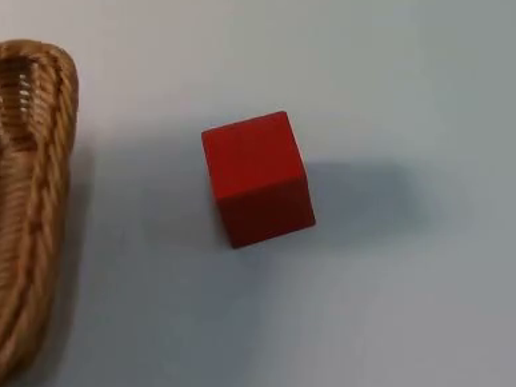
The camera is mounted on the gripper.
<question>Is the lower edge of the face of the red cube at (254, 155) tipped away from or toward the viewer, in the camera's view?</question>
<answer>toward</answer>
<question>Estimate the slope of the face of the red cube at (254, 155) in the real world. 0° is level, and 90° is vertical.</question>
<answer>1 degree</answer>
